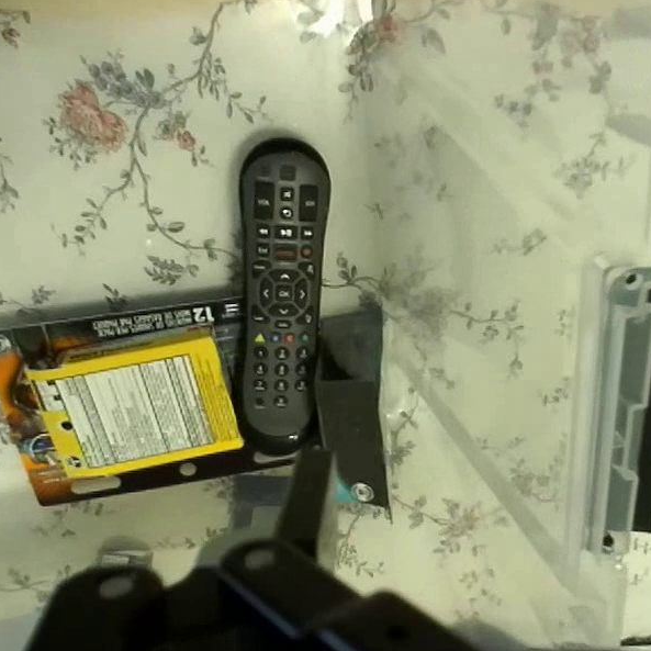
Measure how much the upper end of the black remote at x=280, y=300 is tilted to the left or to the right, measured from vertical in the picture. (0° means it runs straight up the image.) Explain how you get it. Ends: upper x=288, y=139; lower x=273, y=456
Result: Right by 3 degrees
